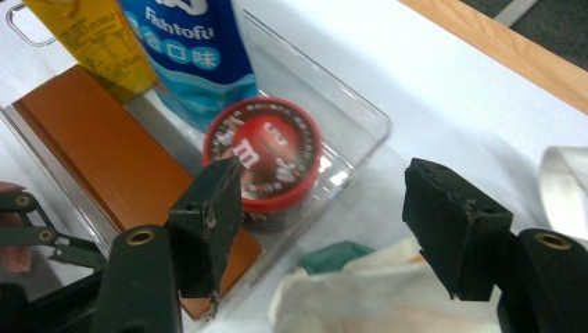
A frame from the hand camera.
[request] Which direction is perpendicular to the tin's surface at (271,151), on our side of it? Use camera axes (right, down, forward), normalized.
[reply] (-0.01, -0.37, -0.93)
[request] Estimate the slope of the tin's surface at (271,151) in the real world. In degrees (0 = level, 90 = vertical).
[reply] 2°
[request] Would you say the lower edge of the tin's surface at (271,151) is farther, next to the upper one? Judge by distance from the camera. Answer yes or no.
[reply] no
